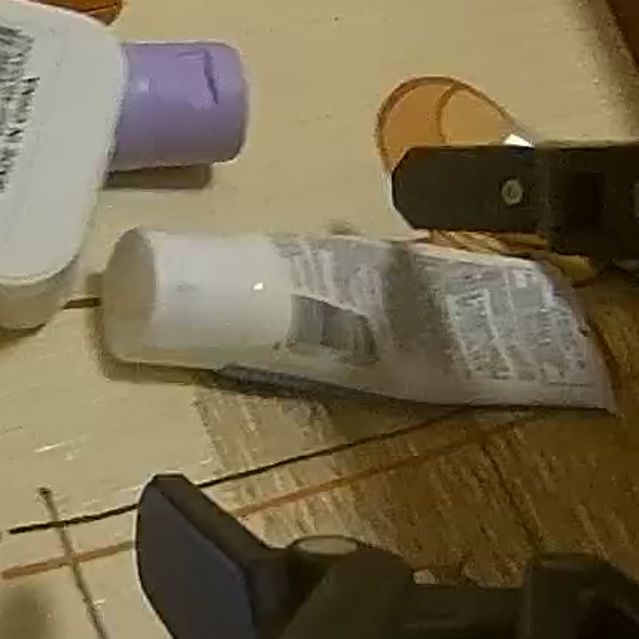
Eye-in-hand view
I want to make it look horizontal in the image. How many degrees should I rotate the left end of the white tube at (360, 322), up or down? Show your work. Ends: left (97, 294); right (620, 348)
Result: Turn it down by 6°.
